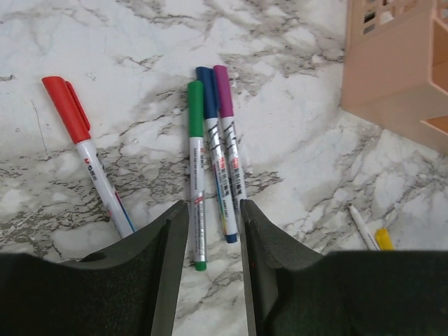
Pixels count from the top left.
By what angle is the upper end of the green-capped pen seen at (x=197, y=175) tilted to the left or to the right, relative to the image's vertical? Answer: to the left by 2°
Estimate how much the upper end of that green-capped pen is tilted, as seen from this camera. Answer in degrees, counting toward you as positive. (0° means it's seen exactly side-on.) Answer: -1
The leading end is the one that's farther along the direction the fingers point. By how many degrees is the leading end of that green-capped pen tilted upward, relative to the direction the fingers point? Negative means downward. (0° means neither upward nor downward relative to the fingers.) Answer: 39
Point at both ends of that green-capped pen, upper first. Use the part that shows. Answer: (x=193, y=80) and (x=200, y=270)
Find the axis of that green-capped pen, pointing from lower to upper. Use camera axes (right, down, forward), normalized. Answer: [-0.04, -1.00, 0.03]
